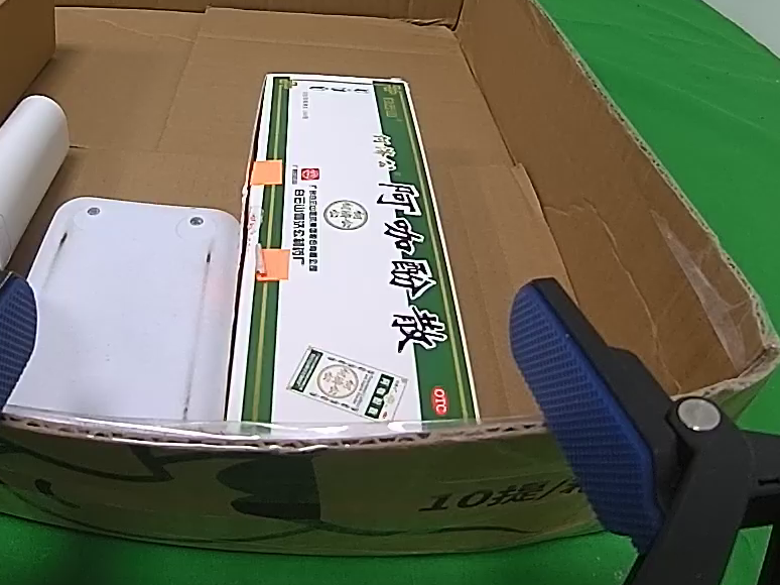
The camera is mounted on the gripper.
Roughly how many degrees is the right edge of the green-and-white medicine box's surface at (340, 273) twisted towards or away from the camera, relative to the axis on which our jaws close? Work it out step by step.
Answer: Normal (right, down, forward): (0.14, -0.65, -0.75)
Line between the fingertips: (0.98, -0.03, 0.19)
Result: 1 degree away.
